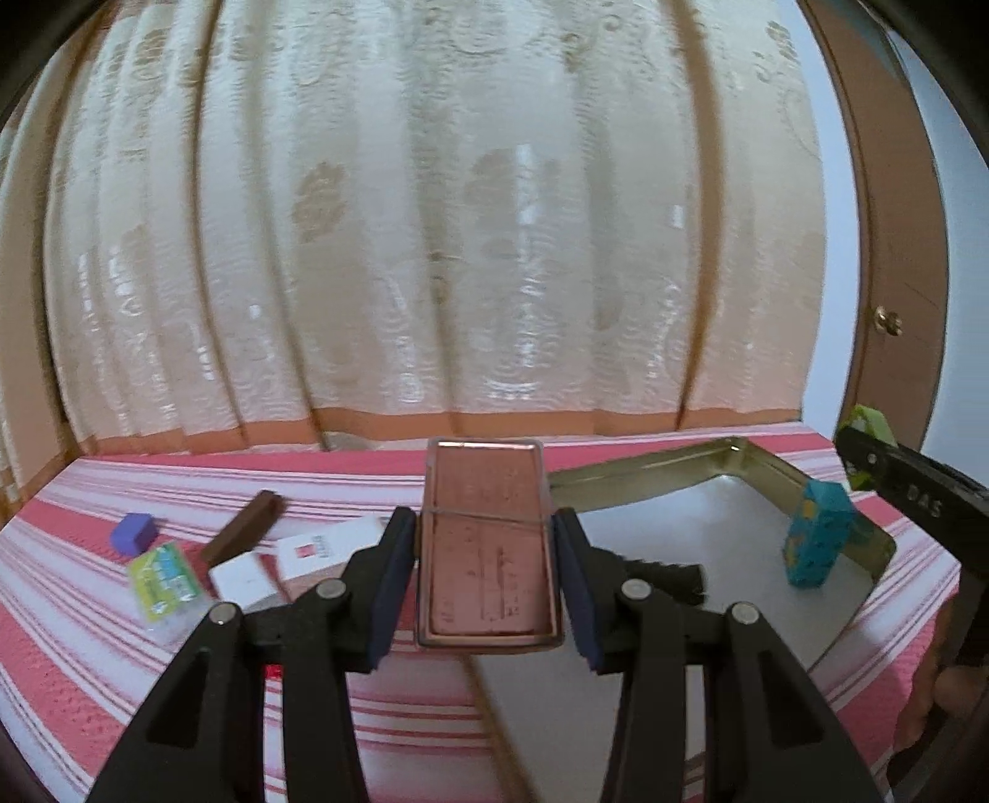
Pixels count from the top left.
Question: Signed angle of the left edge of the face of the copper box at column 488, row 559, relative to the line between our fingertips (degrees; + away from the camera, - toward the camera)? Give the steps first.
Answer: Normal (right, down, forward): x=0.06, y=-0.67, z=-0.74
Line between the fingertips: x=1.00, y=0.01, z=0.04
Result: -2

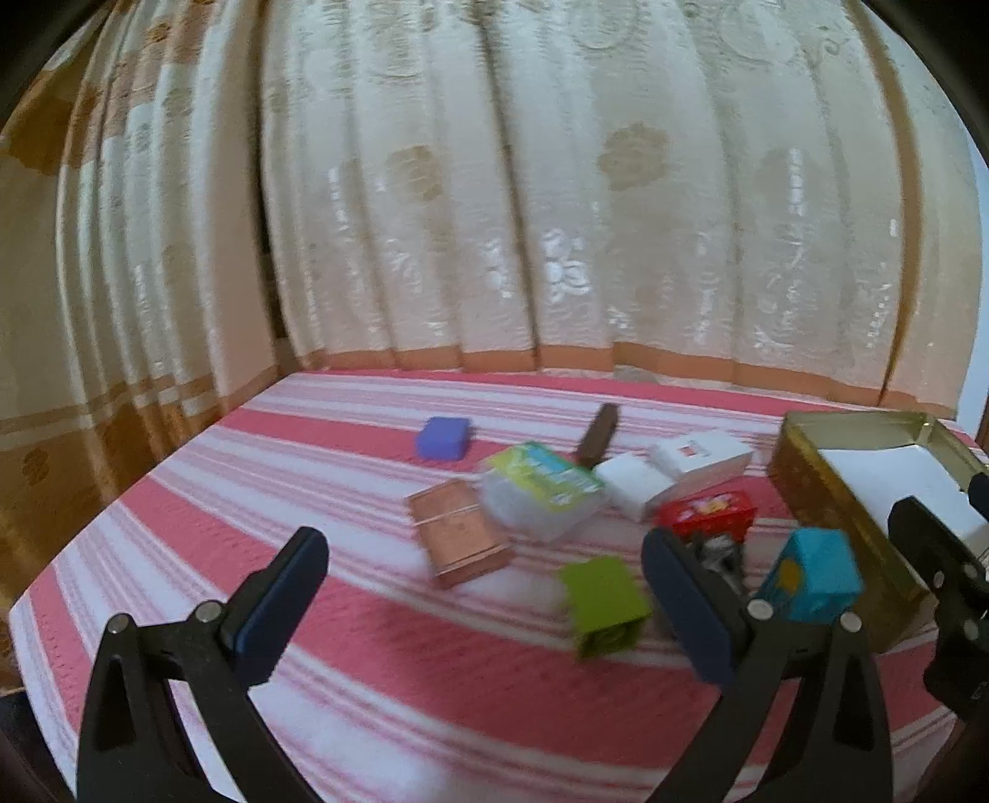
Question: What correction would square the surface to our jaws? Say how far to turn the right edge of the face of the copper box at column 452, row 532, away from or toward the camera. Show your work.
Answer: Normal (right, down, forward): x=-0.10, y=-0.89, z=-0.45
Line between the fingertips: x=1.00, y=0.01, z=0.04
Result: turn it away from the camera by 7 degrees

